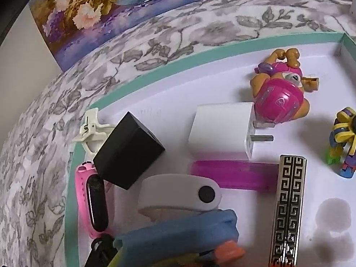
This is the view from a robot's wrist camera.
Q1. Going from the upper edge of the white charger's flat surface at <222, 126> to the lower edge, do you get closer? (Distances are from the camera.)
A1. yes

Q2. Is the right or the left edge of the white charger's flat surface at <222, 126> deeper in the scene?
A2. the left edge

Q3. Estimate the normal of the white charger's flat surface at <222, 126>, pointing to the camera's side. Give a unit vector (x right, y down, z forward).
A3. (-0.43, -0.52, -0.74)

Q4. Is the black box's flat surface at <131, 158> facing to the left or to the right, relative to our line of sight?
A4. right

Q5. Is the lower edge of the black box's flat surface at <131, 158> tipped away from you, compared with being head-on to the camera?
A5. yes

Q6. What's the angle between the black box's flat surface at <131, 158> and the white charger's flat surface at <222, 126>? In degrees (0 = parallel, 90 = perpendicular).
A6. 87 deg

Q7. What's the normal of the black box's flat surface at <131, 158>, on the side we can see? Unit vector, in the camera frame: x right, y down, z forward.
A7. (0.47, 0.53, -0.70)

